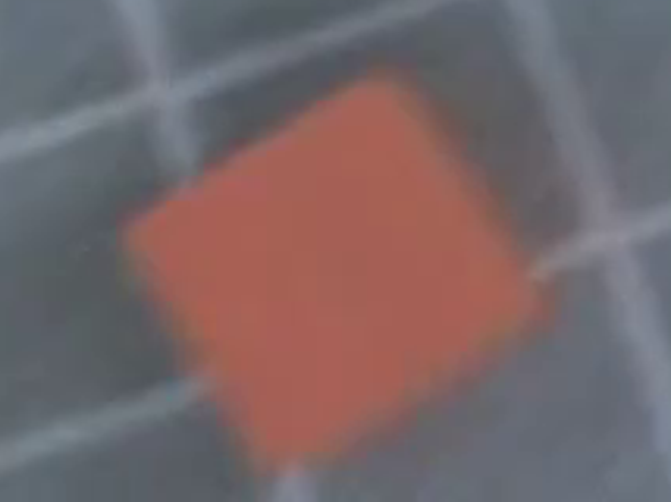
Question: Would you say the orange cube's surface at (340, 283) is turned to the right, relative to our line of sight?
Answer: No

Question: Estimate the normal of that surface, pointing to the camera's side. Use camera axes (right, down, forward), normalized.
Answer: (-0.19, -0.03, -0.98)

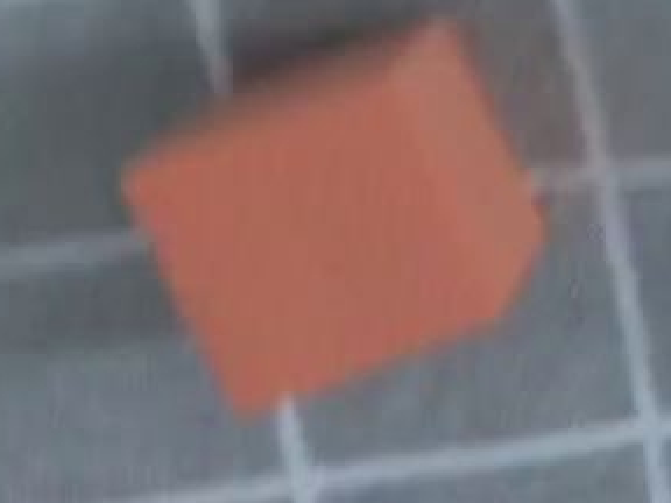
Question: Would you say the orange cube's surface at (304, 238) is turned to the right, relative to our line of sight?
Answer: No

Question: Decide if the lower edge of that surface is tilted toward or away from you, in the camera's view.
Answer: Away

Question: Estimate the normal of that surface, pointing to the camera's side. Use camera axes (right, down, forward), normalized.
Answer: (-0.24, 0.28, -0.93)

